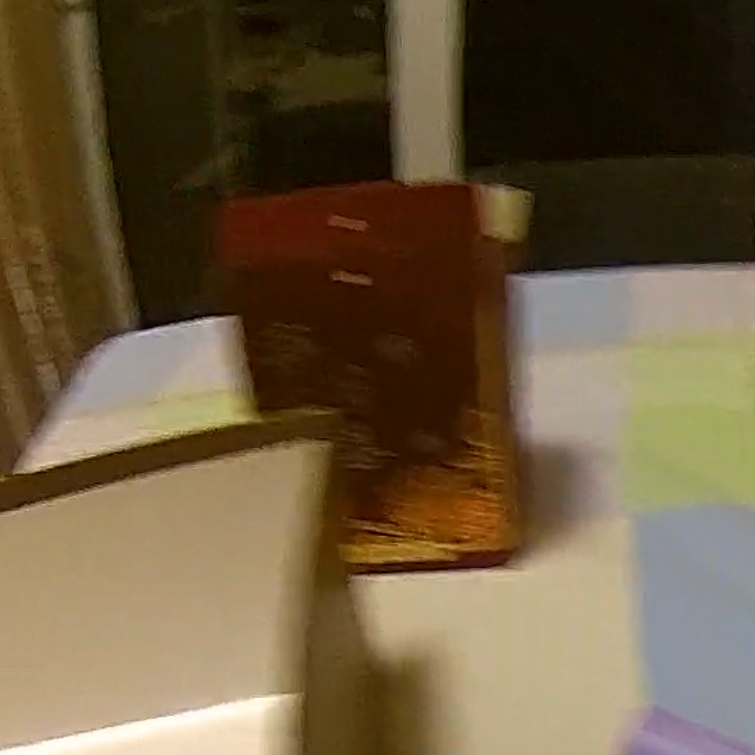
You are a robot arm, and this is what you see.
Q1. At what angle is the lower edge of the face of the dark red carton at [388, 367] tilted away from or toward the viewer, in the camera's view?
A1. 26° away

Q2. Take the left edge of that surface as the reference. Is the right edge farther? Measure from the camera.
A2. No

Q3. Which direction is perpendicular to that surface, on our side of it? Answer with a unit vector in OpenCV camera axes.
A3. (-0.15, 0.43, -0.89)

